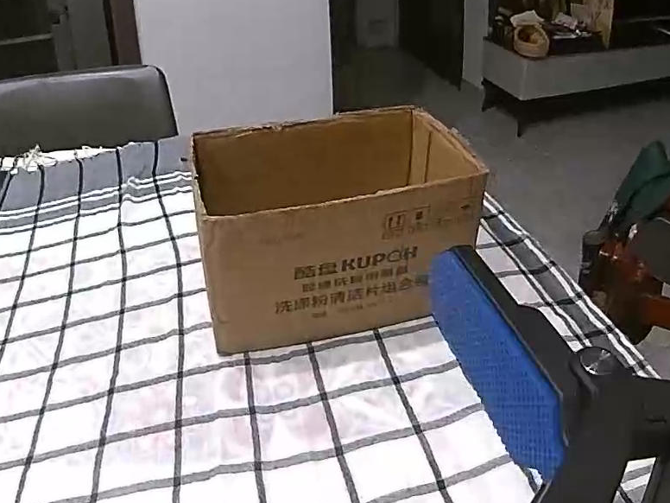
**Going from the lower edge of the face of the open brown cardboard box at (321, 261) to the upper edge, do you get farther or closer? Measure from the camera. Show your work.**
Normal (right, down, forward): [0.27, 0.62, -0.74]
Result: Closer.

